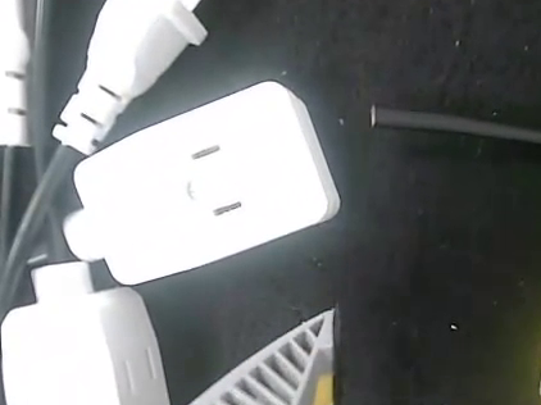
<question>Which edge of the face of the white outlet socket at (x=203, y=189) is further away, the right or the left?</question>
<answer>left</answer>
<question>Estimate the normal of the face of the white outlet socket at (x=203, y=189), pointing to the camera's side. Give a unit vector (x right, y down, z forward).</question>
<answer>[-0.23, -0.02, -0.97]</answer>
